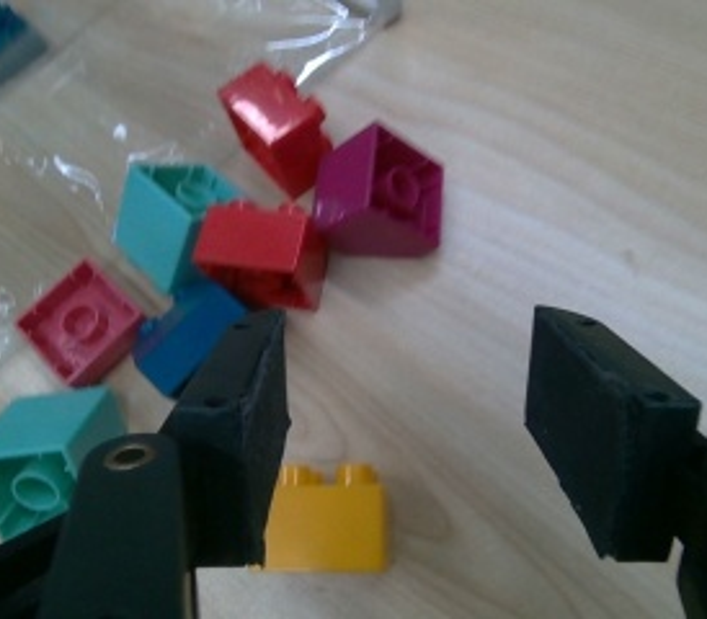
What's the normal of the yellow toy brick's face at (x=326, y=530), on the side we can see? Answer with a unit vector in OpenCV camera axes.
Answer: [-0.12, -0.22, -0.97]
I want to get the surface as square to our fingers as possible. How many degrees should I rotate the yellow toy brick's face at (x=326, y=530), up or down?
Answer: Turn it down by 31 degrees
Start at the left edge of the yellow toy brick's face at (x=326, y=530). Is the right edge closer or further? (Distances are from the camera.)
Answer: Closer
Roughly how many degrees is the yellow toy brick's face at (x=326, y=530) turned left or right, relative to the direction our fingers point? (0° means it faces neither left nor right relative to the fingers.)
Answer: Left by 7 degrees
